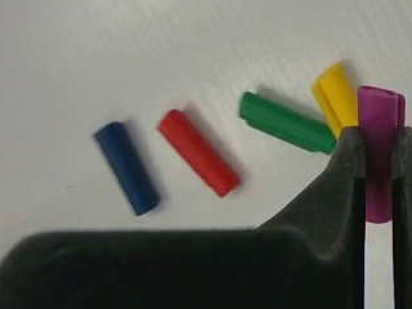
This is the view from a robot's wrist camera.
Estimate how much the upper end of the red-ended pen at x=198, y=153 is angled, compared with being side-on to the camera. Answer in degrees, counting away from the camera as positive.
4
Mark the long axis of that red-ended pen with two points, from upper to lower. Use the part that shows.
x=164, y=115 and x=231, y=189
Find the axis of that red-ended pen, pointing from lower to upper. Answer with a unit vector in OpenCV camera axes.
(-0.66, -0.75, 0.05)
